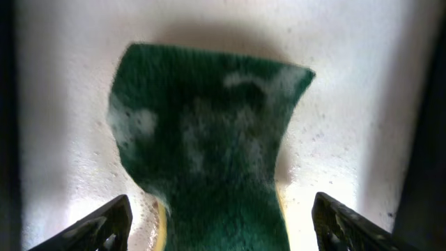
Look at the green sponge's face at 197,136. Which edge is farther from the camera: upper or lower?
Lower
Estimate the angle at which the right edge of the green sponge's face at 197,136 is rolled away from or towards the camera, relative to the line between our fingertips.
Away by 2°
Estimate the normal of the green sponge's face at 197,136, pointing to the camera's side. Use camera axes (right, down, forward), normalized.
(0.04, 0.09, -1.00)
